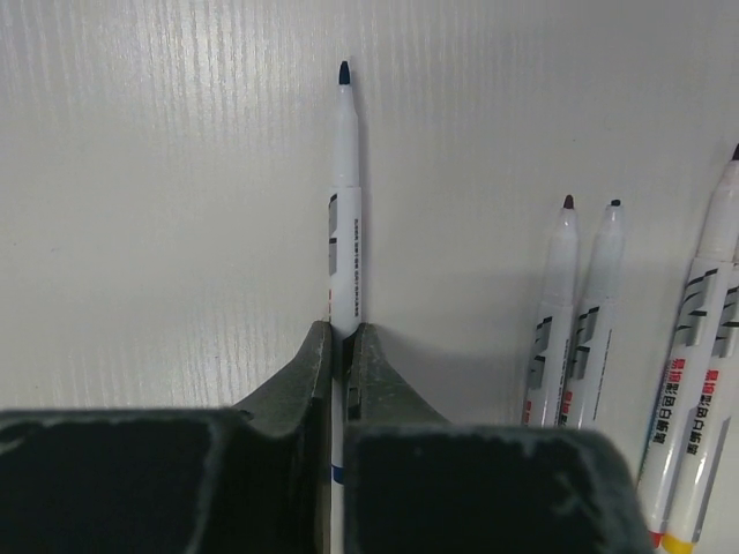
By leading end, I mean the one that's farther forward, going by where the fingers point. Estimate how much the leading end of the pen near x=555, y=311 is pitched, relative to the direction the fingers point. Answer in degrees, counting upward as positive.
48

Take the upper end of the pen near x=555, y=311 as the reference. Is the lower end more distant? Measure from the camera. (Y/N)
Y

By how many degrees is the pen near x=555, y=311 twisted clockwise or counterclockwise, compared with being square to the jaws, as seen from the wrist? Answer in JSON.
{"direction": "CW", "degrees": 7}

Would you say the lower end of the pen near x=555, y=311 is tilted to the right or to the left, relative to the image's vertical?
Left

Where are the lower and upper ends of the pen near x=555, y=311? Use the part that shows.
x=537, y=427 and x=572, y=195

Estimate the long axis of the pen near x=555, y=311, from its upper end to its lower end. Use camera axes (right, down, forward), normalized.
[-0.09, 0.99, 0.12]

